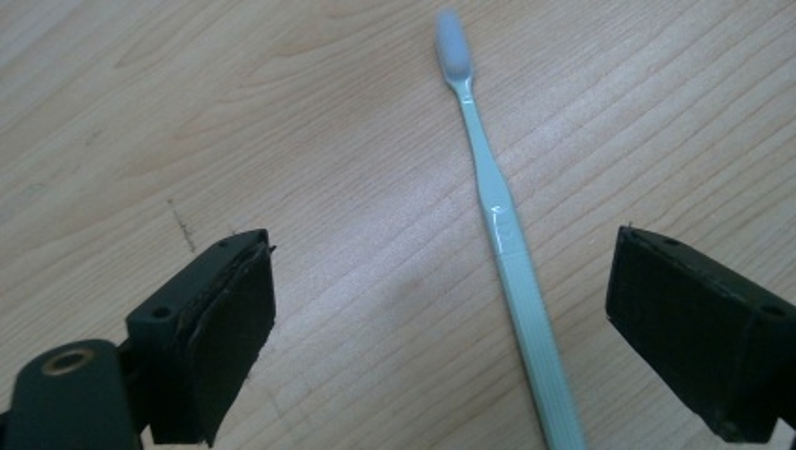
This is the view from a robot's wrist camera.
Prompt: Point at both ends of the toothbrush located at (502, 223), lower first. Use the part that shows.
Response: (568, 449) and (439, 12)

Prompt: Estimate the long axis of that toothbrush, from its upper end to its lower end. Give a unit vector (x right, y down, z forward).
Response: (0.24, 0.95, -0.18)

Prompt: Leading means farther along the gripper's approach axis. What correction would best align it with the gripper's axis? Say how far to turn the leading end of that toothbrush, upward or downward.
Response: Turn it 62° down.

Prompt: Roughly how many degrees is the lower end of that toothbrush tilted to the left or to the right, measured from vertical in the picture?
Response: 16° right.

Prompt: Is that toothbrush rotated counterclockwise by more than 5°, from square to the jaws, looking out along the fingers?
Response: Yes.

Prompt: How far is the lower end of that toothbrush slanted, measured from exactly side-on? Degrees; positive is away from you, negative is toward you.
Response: -9

